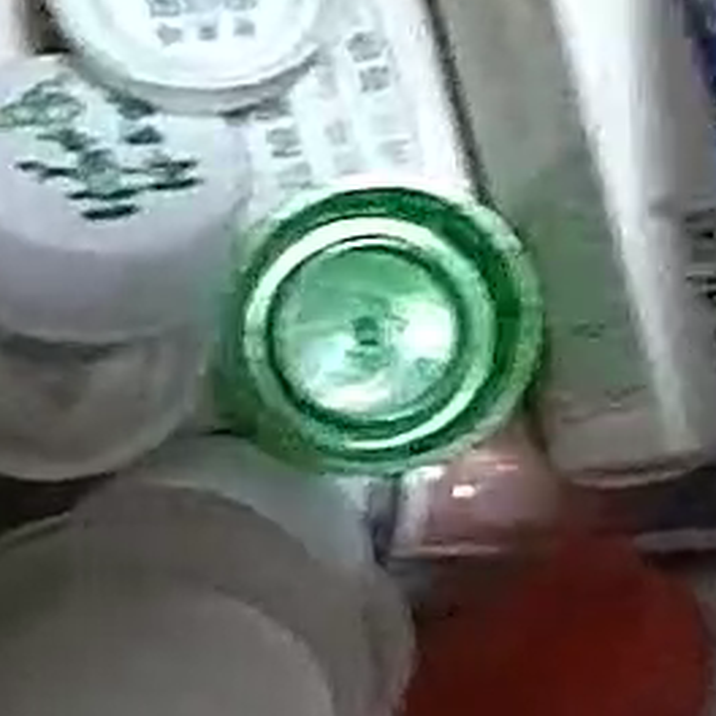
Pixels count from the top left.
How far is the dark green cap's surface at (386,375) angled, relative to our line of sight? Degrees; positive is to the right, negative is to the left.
3
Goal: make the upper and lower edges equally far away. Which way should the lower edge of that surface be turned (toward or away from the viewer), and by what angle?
turn it 5° away from the viewer
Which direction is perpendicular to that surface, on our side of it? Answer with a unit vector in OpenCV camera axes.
x=0.04, y=-0.10, z=-0.99
